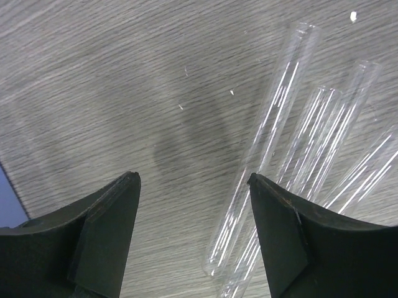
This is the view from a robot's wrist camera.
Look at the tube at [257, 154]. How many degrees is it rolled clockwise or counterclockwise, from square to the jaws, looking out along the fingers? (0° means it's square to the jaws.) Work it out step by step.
Ends: upper [309, 24]; lower [207, 274]
Axis, lower to upper (right, down, forward): x=0.30, y=-0.91, z=-0.28
Fingers: x=-0.01, y=-0.77, z=0.64
Result: CW by 21 degrees.
